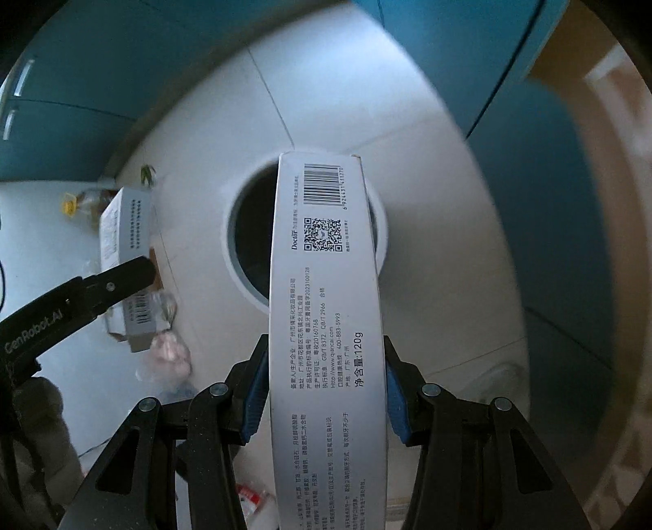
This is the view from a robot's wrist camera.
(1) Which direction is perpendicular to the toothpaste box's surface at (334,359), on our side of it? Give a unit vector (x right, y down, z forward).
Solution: x=0.17, y=-0.38, z=-0.91
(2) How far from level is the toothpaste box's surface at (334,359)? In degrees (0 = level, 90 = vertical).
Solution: 41 degrees
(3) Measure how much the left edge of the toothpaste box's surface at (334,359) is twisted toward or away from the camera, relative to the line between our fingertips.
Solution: toward the camera by 9 degrees
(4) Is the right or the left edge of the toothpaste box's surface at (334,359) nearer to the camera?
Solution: the left edge
